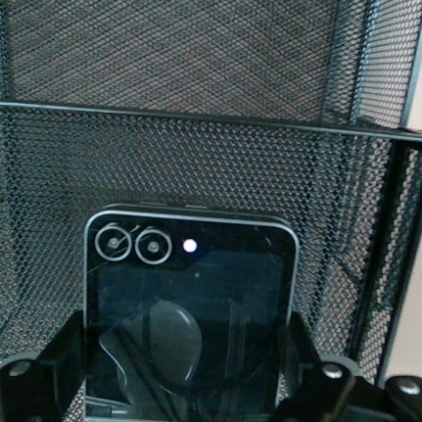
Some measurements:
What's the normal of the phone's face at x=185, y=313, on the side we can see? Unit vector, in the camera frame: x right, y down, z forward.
x=0.02, y=0.23, z=-0.97
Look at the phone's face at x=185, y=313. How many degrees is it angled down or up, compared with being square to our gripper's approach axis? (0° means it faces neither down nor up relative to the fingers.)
4 degrees down
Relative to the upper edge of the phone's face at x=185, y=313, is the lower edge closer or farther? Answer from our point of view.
farther
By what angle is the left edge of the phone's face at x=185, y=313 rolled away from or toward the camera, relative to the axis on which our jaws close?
1 degree toward
